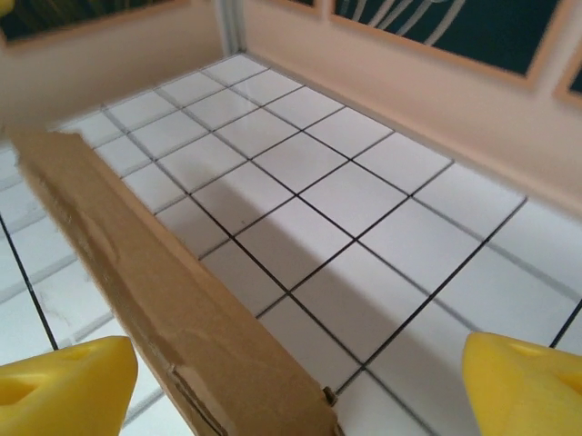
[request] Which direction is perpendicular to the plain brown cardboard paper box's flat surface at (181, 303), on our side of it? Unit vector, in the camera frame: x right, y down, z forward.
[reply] (0.25, -0.84, -0.49)
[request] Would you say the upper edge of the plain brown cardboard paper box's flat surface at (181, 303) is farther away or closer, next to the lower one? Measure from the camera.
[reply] Farther away.
